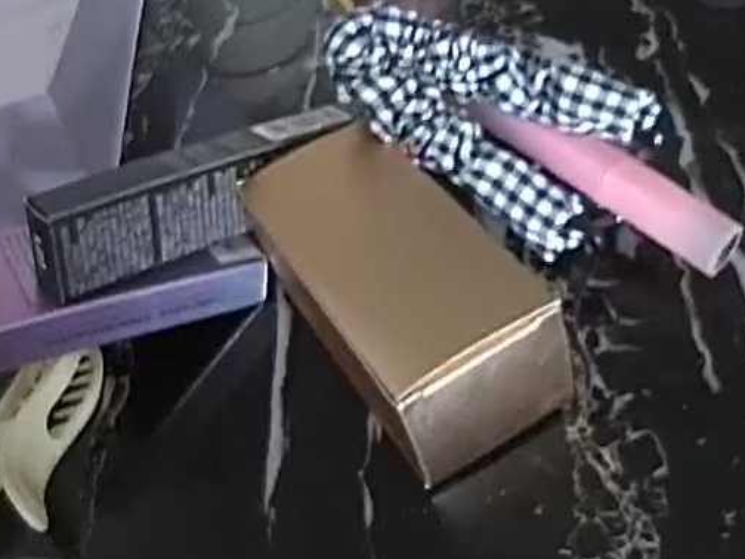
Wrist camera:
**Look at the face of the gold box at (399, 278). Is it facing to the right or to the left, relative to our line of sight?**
To the left.

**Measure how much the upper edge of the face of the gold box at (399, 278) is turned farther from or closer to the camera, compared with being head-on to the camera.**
Farther from the camera by 45 degrees.

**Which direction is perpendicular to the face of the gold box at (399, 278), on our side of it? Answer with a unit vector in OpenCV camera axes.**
[-0.25, -0.68, -0.68]

